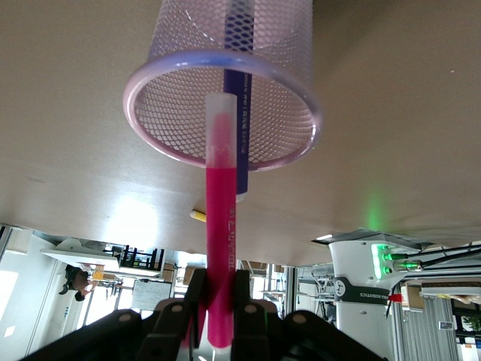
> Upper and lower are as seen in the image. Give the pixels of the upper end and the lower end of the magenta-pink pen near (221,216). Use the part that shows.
(220,93) and (221,350)
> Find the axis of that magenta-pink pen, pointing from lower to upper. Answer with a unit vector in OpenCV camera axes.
(0.01, -0.99, -0.15)
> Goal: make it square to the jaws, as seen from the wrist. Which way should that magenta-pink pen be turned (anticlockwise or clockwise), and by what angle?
Turn it 1° anticlockwise
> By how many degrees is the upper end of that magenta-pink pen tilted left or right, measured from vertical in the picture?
0°
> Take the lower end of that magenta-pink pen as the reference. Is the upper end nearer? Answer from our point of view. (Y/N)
Y
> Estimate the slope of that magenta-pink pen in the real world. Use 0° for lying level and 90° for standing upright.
58°
